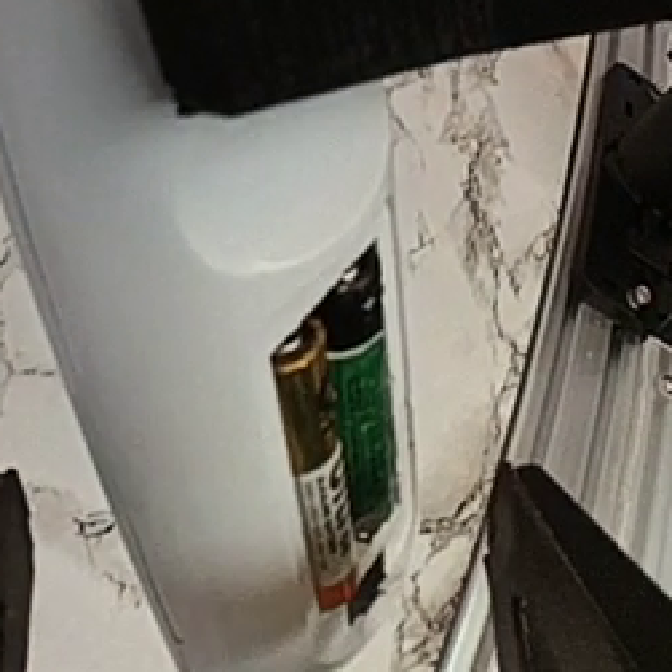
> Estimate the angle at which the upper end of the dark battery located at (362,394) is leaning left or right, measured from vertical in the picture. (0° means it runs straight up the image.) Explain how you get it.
Ends: upper (347,252); lower (376,536)
Result: Left by 6°.
